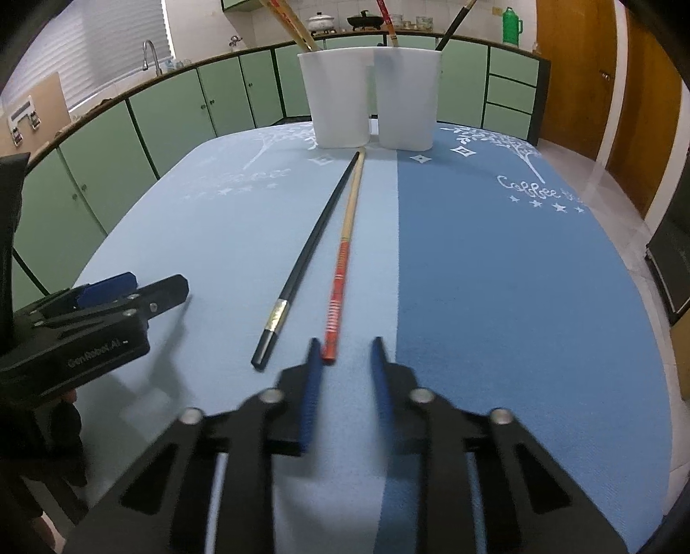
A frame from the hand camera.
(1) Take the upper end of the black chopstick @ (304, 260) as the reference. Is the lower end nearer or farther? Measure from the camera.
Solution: nearer
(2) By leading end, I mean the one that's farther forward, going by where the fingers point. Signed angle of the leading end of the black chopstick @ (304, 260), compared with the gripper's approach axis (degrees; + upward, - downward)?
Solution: 37
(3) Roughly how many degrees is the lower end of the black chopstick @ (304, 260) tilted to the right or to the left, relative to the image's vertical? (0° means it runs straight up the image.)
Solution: to the left by 25°
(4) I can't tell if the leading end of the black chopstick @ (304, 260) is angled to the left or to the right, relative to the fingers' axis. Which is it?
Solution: to the right
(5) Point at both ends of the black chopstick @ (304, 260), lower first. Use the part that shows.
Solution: (256, 370) and (358, 153)
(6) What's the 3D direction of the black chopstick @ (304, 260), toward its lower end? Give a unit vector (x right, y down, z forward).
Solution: (-0.24, 0.75, -0.61)
